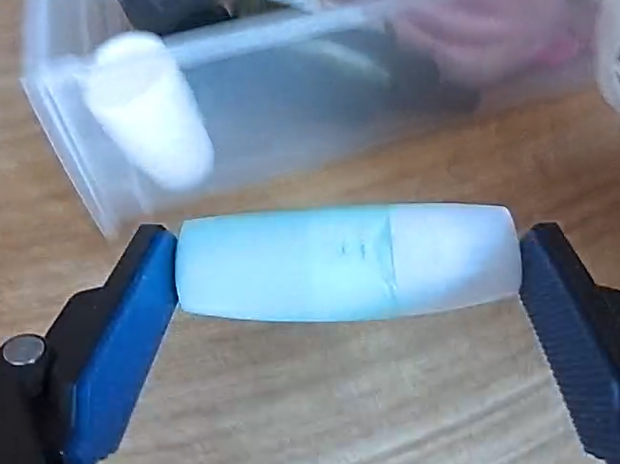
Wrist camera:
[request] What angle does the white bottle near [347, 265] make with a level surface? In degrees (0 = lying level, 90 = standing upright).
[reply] 2 deg
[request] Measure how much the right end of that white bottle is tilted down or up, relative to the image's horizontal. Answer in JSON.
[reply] {"direction": "up", "degrees": 3}
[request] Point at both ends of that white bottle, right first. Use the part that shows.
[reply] [519, 252] and [175, 267]
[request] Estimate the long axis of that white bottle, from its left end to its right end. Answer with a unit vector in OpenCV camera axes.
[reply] x=1.00, y=-0.04, z=-0.01
